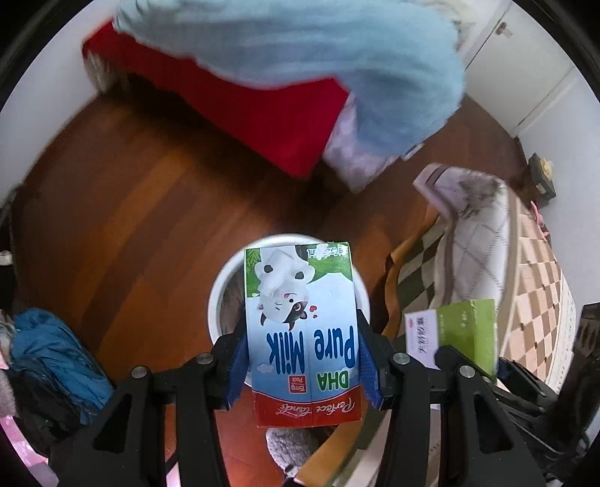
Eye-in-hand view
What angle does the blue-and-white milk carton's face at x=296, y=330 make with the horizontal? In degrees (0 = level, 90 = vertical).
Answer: 11°.
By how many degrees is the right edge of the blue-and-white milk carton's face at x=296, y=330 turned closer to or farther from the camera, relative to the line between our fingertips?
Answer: 0°.
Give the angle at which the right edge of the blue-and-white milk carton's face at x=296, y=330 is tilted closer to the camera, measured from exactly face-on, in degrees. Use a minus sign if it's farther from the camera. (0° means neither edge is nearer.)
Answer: 1
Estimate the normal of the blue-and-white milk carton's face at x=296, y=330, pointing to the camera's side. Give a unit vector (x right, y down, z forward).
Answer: [0.00, -0.24, -0.97]
